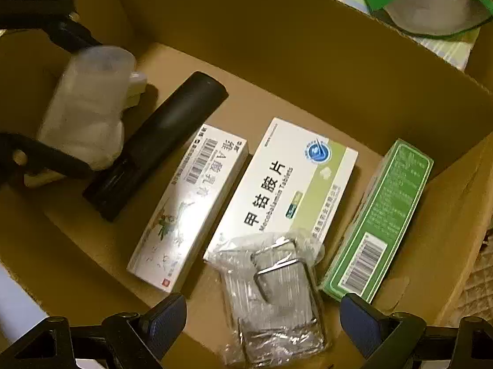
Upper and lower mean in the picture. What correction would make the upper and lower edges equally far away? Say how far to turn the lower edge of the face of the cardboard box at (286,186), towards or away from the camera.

Turn it 19° away from the camera.

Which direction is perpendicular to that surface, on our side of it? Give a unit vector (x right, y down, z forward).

[-0.07, -0.33, -0.94]

